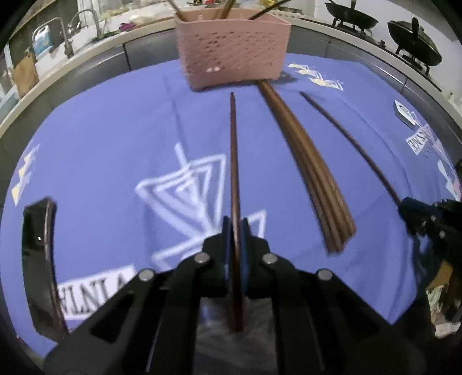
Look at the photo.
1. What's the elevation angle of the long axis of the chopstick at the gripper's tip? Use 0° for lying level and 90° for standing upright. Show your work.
Ends: lower (238, 331); upper (232, 92)
Axis, upper to lower (right, down, forward): (0.01, 0.85, -0.53)
Up: (0.02, -0.49, -0.87)
Result: 2 deg
